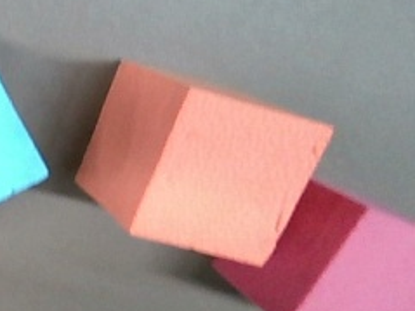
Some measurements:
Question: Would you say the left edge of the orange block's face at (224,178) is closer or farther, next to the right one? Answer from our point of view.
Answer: closer

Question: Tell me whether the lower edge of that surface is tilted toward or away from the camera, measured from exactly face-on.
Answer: away

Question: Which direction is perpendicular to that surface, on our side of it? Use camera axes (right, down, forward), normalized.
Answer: x=0.45, y=0.30, z=-0.84

